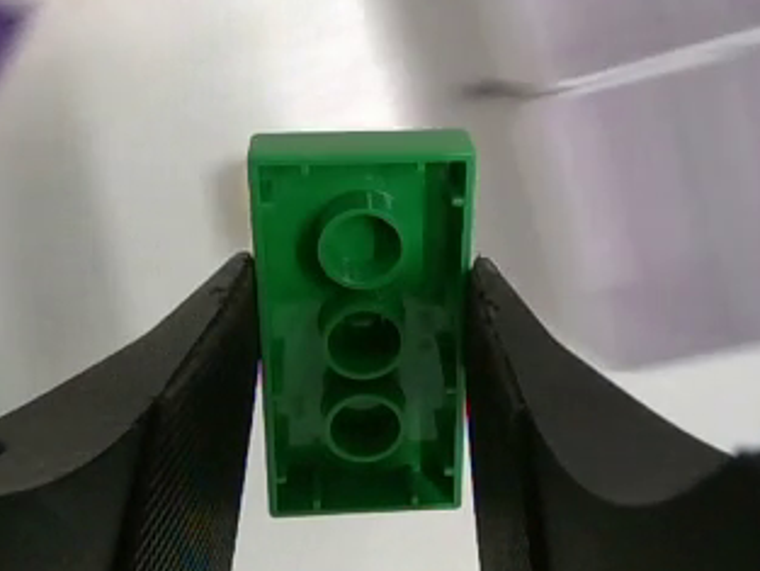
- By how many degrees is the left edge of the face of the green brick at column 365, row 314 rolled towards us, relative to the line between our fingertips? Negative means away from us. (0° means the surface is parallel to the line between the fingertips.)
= 7
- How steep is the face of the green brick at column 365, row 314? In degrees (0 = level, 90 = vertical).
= 17 deg
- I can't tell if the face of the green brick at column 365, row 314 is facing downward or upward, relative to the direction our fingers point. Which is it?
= upward
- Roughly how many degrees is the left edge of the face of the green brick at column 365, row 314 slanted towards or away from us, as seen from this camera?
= towards us by 5 deg
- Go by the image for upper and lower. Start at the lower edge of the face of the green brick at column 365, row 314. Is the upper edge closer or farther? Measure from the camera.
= closer
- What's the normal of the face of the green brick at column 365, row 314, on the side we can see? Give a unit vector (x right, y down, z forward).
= x=0.09, y=0.47, z=-0.88
